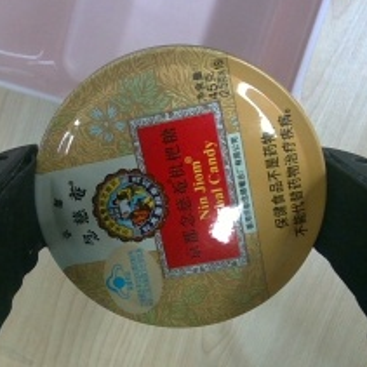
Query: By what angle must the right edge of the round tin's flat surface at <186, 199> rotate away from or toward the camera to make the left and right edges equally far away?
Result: Turn it 5 degrees toward the camera
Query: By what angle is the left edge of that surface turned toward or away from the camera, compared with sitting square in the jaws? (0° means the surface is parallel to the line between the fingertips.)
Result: 2 degrees away from the camera
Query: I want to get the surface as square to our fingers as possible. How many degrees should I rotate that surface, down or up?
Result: Turn it 7 degrees down
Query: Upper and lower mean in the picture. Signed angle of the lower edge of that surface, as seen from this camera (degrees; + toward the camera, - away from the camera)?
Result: -16
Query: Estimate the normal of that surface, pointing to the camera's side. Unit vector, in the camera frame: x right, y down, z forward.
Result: x=0.07, y=0.24, z=-0.97
